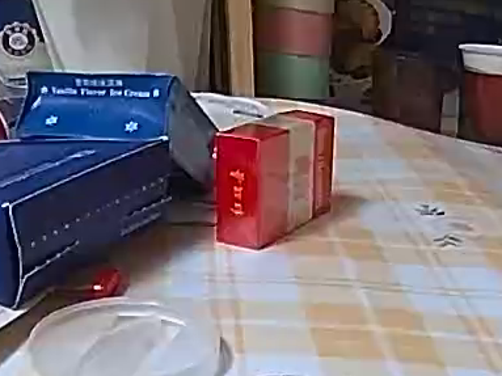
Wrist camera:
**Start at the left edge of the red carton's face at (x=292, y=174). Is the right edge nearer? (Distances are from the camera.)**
nope

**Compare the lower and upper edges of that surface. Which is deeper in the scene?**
lower

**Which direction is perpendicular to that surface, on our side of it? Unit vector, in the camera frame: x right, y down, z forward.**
[0.87, 0.14, -0.47]

